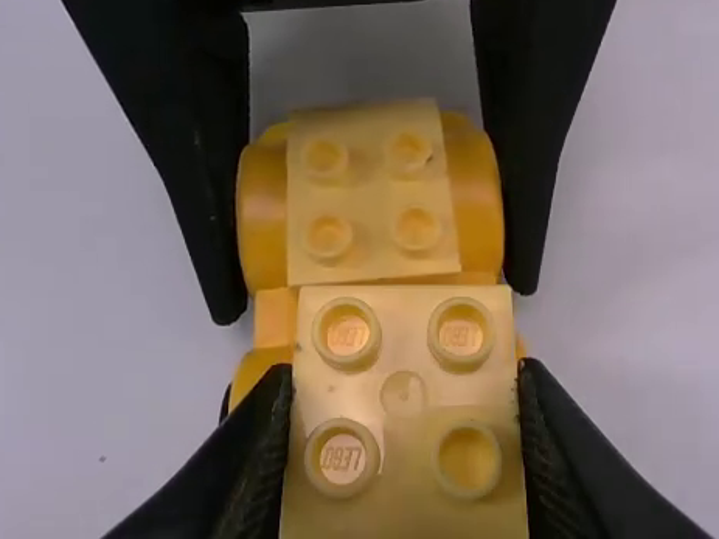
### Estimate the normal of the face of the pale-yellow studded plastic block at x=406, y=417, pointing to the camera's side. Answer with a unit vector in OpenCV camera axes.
(-0.10, -0.43, -0.90)

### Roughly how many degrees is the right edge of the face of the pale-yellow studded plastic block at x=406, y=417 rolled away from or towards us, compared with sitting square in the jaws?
1° towards us.

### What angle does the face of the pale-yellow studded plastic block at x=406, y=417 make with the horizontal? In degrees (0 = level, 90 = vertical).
7°.

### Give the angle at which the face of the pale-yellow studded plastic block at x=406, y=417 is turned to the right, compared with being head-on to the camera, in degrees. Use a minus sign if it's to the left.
-2

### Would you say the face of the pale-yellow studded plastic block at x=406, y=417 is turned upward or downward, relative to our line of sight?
Upward.

